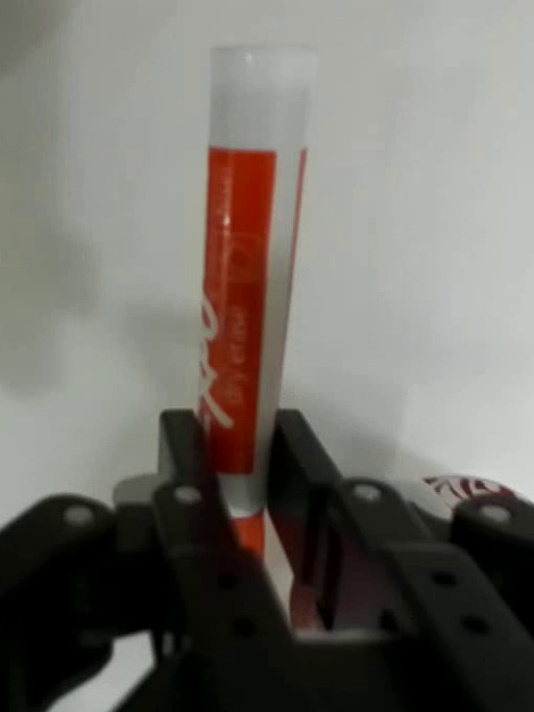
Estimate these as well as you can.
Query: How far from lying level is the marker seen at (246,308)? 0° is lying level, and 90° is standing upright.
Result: 1 deg
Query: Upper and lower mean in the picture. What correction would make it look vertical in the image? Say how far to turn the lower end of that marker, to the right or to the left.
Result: Turn it 3 deg to the right
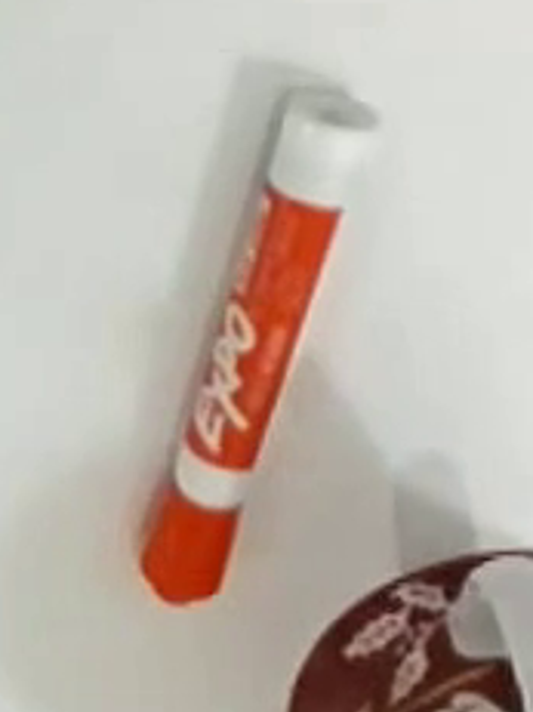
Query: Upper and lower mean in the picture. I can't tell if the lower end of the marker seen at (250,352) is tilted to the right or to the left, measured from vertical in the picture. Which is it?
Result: To the left
